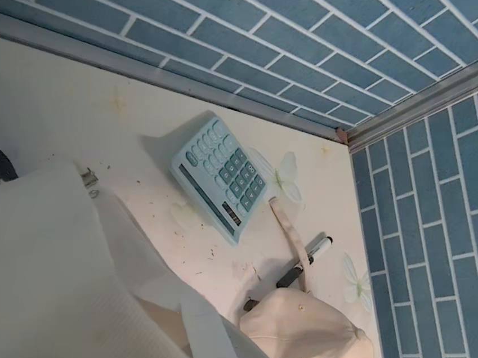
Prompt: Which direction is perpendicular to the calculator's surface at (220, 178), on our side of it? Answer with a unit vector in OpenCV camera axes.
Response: [0.70, -0.34, -0.62]

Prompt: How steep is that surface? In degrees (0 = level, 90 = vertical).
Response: 7°

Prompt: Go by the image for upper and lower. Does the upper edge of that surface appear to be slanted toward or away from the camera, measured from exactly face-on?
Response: away

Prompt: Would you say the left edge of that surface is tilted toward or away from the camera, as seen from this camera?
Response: toward

